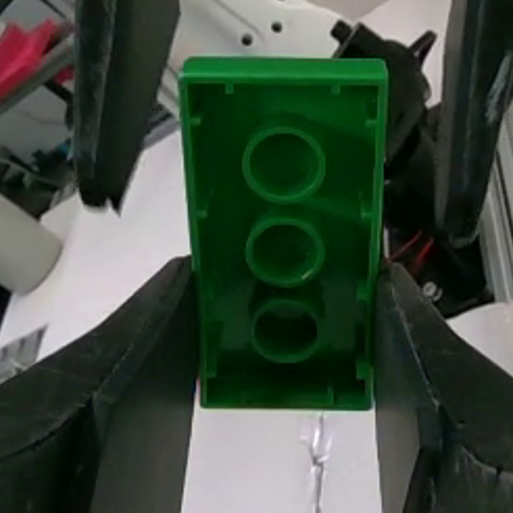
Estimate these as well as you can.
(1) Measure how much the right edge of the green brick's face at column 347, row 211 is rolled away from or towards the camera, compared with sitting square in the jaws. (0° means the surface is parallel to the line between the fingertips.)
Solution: 2° away.
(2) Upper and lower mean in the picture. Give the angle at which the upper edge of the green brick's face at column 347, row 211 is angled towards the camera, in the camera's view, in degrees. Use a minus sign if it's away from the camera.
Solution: 26
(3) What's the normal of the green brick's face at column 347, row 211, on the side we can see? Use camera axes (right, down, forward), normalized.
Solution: [-0.04, 0.49, -0.87]
